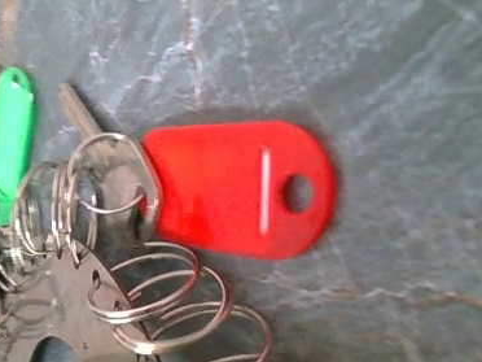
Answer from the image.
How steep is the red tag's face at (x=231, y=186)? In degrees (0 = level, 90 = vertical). 4°
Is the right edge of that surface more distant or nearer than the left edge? nearer
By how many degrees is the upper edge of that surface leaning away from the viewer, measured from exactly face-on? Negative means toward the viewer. 3
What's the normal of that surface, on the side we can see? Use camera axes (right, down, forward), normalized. x=-0.65, y=-0.05, z=-0.76
